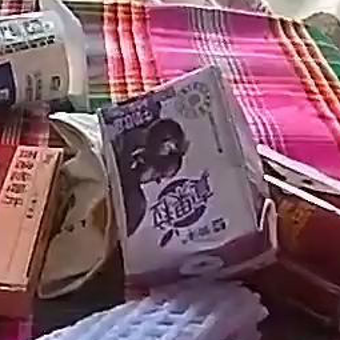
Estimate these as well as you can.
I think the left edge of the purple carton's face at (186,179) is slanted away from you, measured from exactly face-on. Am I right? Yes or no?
Yes.
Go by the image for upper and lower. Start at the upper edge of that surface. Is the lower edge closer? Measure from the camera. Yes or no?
Yes.
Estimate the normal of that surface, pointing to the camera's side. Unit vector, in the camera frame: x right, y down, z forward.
[-0.32, -0.36, -0.87]
